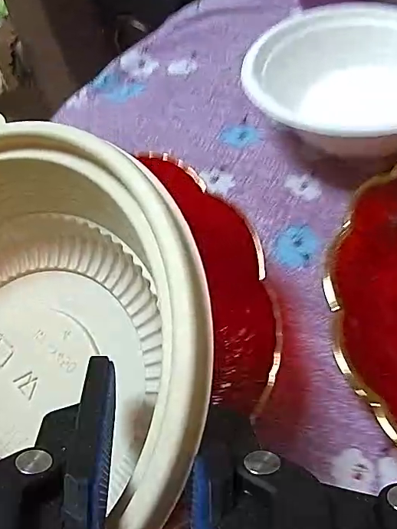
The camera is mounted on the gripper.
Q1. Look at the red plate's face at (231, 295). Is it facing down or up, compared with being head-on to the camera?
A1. Up

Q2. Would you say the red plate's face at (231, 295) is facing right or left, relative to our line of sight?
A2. Left

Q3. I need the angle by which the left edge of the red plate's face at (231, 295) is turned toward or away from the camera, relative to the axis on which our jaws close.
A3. 17 degrees away

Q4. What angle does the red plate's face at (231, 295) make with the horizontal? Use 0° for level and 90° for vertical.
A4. 4 degrees

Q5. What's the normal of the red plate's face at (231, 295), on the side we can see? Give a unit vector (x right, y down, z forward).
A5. x=-0.20, y=-0.58, z=-0.79

